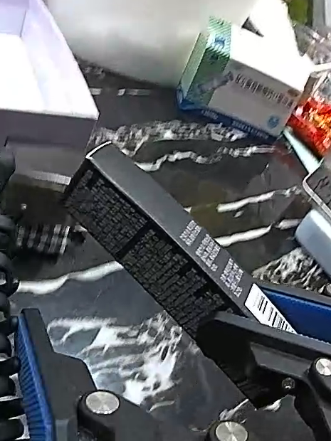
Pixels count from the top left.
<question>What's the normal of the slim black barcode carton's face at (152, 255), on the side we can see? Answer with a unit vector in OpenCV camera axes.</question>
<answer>[-0.34, 0.43, -0.84]</answer>
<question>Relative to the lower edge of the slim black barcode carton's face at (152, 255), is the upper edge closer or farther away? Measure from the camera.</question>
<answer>Closer.</answer>
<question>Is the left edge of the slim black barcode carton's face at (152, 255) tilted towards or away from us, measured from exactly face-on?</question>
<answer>Away.</answer>
